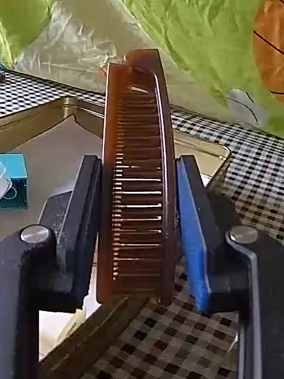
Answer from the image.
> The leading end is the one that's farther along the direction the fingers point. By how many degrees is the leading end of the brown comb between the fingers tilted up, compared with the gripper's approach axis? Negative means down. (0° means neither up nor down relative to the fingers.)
39
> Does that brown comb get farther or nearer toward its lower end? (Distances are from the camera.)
nearer
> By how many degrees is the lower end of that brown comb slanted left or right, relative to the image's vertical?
right by 1°
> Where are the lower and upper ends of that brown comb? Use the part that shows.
139,304 and 135,49
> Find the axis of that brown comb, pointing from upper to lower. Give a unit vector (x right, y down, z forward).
[0.02, 0.95, -0.31]
